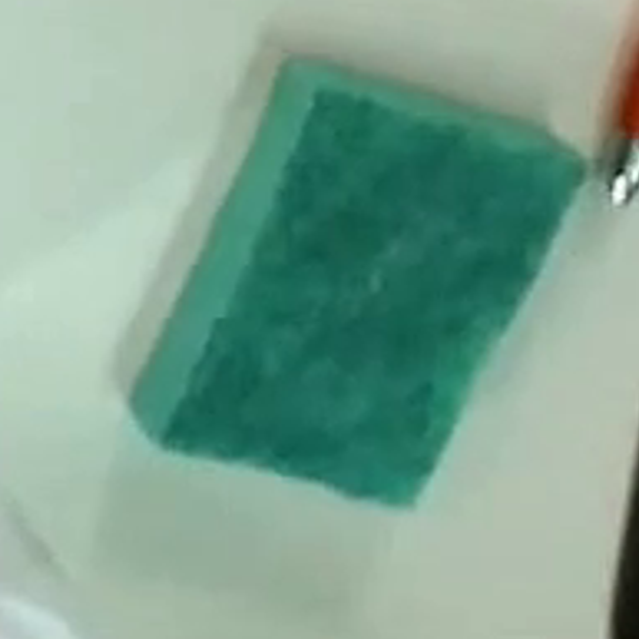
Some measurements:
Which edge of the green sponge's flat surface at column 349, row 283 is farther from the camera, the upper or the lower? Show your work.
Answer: Normal (right, down, forward): [0.35, 0.41, -0.84]
Result: Lower.
